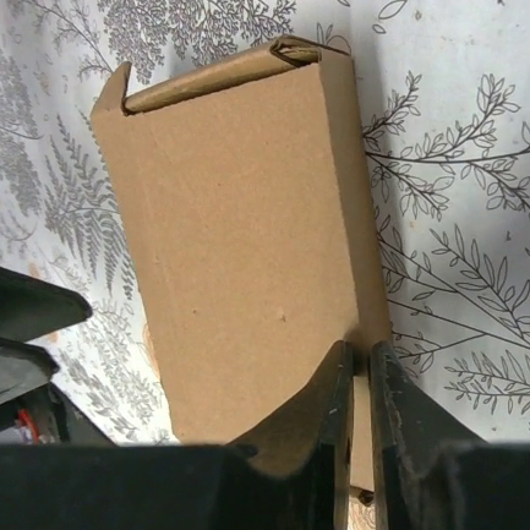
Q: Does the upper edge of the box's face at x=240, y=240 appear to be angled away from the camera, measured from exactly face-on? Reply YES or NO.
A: NO
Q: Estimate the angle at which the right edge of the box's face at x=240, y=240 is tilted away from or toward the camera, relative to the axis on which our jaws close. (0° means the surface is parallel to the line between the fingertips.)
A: 33° toward
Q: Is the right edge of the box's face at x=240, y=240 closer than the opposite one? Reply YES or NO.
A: YES
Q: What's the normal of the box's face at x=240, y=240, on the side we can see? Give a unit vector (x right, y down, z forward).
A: x=-0.69, y=0.28, z=-0.67
